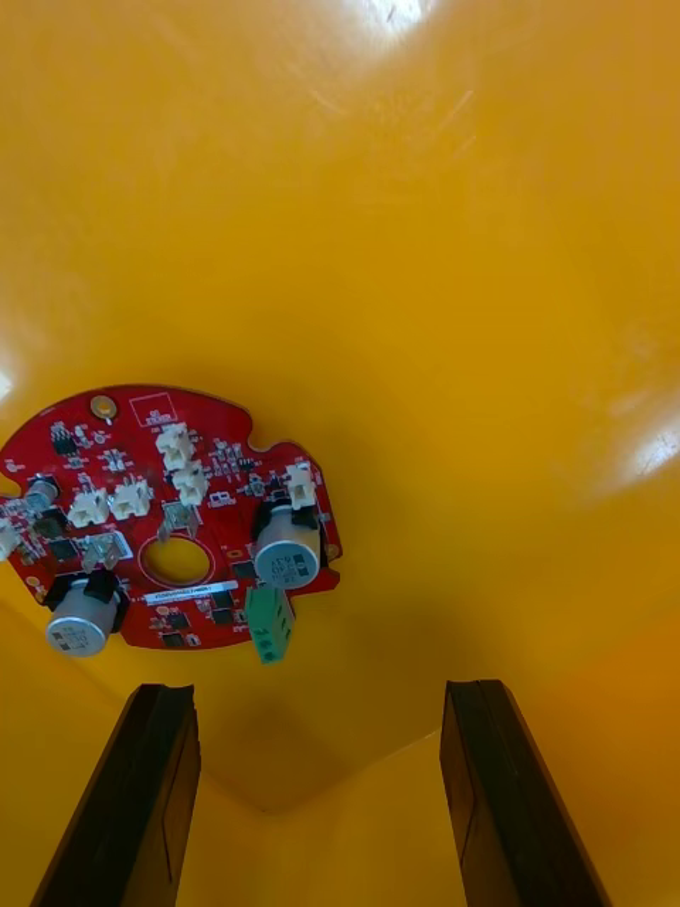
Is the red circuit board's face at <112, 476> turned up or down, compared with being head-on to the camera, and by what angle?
36° down
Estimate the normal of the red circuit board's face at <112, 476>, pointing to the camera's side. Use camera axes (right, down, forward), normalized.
[0.04, 0.54, -0.84]
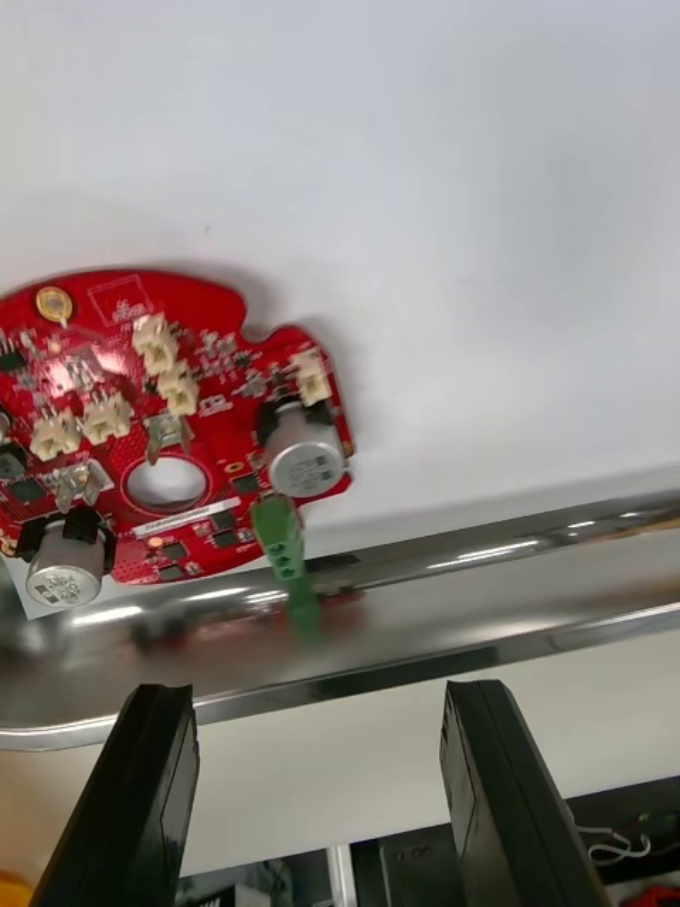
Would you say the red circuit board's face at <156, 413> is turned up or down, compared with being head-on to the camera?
down
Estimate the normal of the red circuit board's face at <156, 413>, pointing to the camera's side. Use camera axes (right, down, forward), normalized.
[0.20, 0.65, -0.73]
